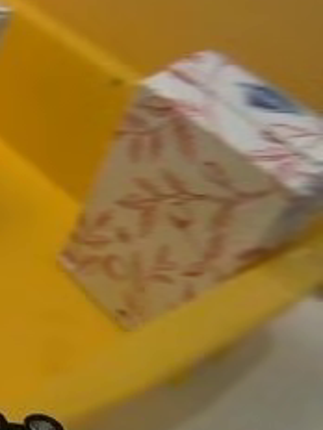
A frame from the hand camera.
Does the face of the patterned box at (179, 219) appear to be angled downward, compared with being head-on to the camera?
yes
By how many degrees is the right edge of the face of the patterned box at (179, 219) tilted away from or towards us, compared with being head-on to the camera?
42 deg towards
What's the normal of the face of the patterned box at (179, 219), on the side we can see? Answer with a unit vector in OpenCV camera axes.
[-0.64, 0.34, -0.69]
